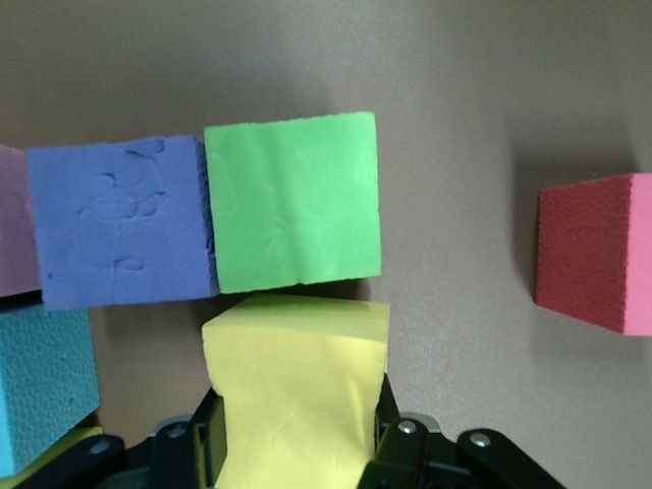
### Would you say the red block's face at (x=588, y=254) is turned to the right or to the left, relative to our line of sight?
left

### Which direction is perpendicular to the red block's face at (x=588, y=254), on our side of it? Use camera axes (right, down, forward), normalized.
(-1.00, -0.01, -0.03)

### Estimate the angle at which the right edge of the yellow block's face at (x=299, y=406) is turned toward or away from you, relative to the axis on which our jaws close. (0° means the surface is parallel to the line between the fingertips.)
toward by 7 degrees

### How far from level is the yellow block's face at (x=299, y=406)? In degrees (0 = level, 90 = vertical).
8 degrees

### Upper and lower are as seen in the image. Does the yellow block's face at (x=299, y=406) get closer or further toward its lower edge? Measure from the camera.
further

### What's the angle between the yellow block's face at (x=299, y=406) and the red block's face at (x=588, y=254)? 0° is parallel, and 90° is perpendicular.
82 degrees

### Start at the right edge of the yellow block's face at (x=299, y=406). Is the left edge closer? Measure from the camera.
no

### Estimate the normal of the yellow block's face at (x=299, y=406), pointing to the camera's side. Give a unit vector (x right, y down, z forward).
(-0.11, 0.07, -0.99)

